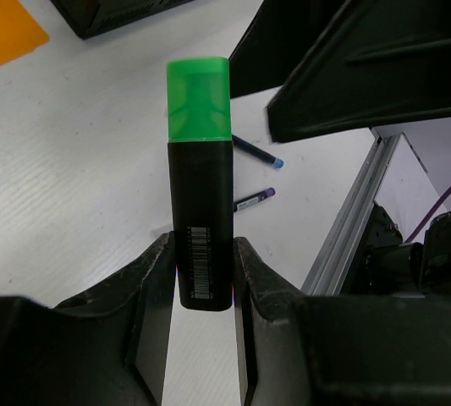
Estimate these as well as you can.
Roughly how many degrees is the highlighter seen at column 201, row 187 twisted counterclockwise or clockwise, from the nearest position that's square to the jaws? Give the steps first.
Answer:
Ends: upper column 199, row 58; lower column 203, row 311
Axis, lower to upper (right, down, forward): x=0.00, y=-0.99, z=-0.16
Fingers: x=-0.01, y=-0.77, z=0.64
Result: CCW by 1°
